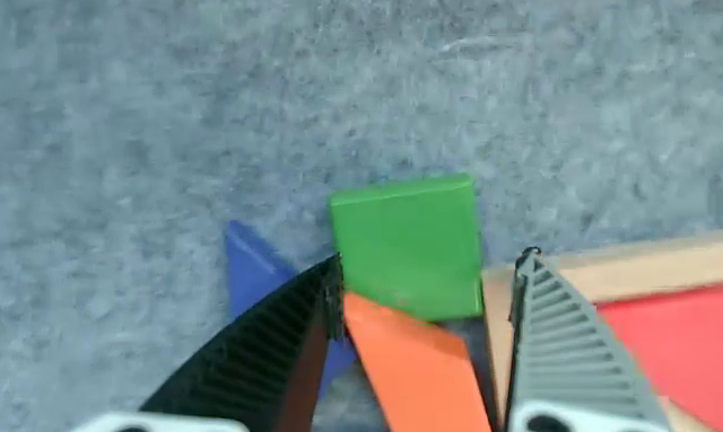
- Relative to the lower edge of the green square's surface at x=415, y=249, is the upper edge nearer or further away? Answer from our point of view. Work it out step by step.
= Normal (right, down, forward): x=-0.03, y=0.26, z=-0.97
Result: Nearer
